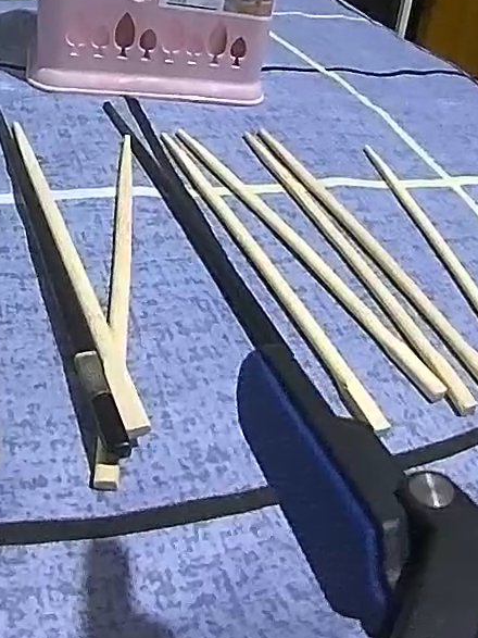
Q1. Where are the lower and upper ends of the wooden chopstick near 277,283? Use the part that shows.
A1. 382,433 and 164,136

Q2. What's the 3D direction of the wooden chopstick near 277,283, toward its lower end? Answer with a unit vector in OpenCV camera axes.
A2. x=0.43, y=0.66, z=-0.61

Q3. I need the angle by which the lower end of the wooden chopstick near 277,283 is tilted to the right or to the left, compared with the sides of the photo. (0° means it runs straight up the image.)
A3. To the right by 36°.

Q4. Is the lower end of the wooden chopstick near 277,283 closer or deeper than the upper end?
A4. Closer.

